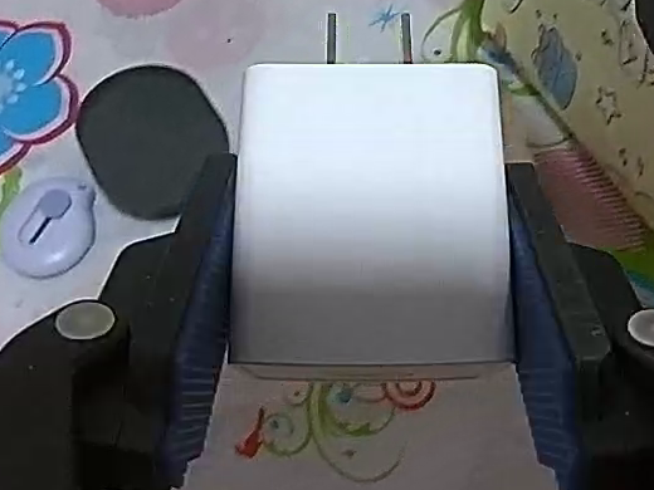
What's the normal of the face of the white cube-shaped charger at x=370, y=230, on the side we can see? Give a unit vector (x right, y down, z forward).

[-0.04, -0.24, -0.97]

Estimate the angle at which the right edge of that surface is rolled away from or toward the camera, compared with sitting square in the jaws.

toward by 1 degree

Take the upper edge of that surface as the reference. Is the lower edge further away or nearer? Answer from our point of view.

nearer

